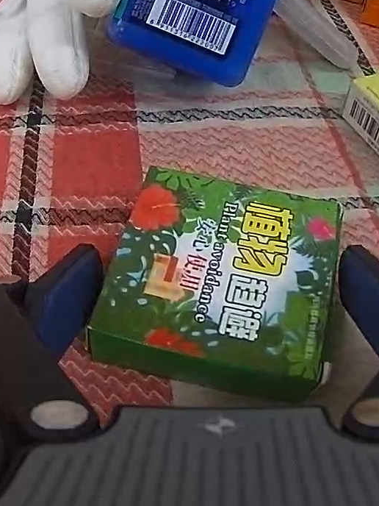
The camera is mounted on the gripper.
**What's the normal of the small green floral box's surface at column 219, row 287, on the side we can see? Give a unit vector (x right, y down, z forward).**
x=0.04, y=-0.54, z=-0.84

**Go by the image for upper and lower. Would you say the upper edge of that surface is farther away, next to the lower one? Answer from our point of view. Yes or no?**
Yes

